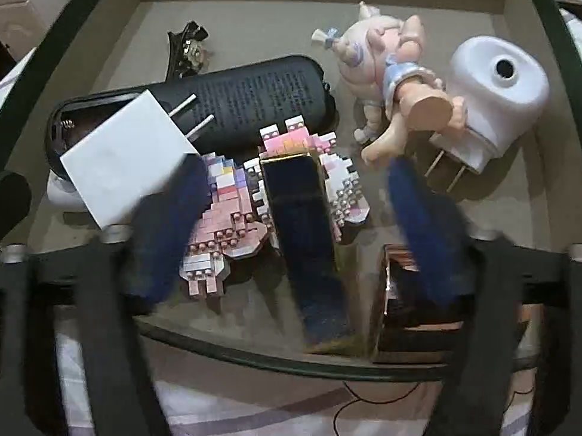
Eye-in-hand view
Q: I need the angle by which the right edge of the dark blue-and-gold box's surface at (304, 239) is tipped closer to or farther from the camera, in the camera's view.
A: 0 degrees
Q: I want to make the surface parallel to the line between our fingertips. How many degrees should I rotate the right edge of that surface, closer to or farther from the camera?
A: Turn it 2 degrees farther from the camera
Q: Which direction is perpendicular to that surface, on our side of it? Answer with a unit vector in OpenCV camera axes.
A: x=-0.04, y=0.07, z=-1.00
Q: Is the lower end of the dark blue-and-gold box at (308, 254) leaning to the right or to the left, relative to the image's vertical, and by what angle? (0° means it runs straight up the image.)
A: 13 degrees right
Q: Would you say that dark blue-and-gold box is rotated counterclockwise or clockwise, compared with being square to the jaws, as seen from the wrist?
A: CCW
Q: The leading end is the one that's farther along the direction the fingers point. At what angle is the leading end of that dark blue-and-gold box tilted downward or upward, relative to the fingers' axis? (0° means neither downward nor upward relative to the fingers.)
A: 55 degrees up
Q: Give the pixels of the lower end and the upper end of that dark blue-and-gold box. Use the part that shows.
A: (331, 351) and (286, 155)
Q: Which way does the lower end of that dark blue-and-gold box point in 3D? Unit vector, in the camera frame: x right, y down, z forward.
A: x=0.21, y=0.98, z=0.05
